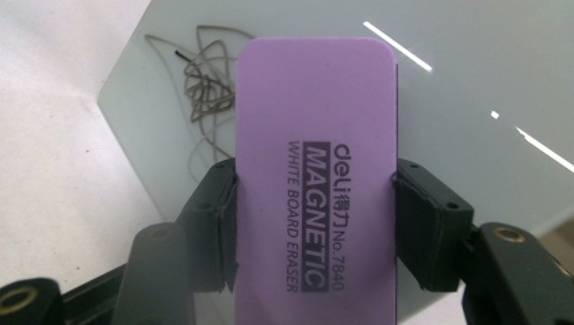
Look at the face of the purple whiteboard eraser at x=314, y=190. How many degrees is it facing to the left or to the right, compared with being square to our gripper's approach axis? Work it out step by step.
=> Normal (right, down, forward): [-0.06, -0.03, -1.00]
Fingers: [-0.01, -0.31, 0.95]
Result: 4° left
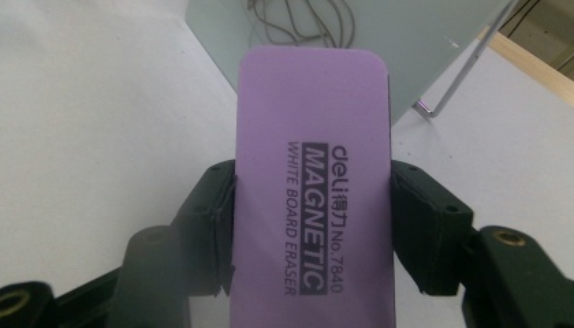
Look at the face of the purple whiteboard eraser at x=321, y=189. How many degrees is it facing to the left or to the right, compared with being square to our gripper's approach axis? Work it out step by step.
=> Normal (right, down, forward): [0.03, -0.11, -0.99]
Fingers: [-0.01, -0.31, 0.95]
Result: 1° right
